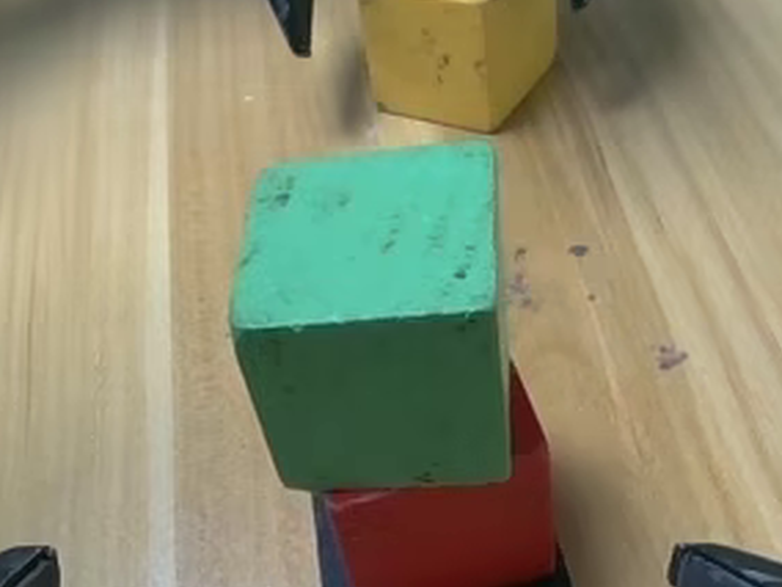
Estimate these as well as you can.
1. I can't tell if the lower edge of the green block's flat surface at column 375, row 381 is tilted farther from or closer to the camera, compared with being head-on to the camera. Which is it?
Farther from the camera.
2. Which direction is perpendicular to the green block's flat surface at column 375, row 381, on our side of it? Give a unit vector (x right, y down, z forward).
[-0.02, 0.65, -0.76]
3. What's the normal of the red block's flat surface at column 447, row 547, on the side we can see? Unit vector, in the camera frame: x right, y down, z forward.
[0.22, 0.56, -0.80]
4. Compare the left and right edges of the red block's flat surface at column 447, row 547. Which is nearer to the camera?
The left edge.
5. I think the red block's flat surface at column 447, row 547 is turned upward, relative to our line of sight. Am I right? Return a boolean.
False
